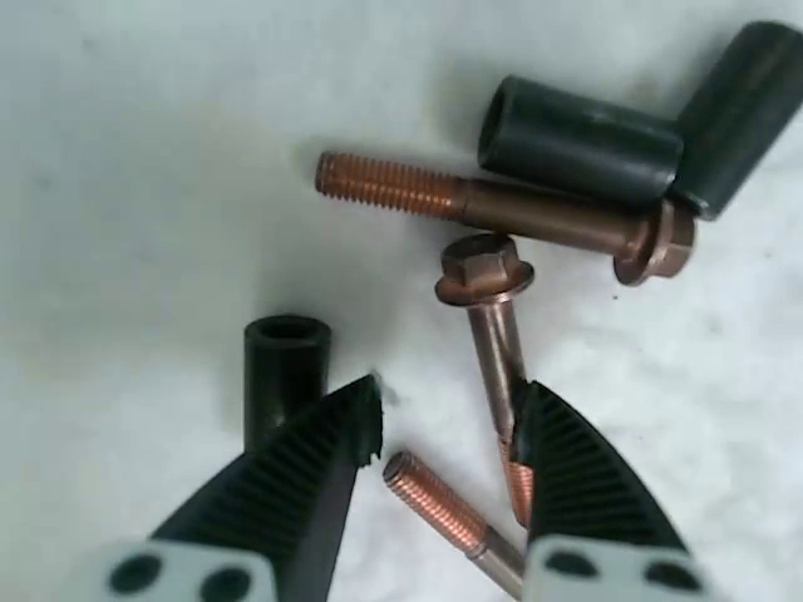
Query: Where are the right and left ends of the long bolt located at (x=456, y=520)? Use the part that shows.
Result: (x=529, y=587) and (x=390, y=459)
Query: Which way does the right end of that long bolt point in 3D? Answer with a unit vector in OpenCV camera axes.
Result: x=0.68, y=0.69, z=0.25
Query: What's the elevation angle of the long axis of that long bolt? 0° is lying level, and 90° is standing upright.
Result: 0°.
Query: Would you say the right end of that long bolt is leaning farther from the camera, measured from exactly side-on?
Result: Yes.
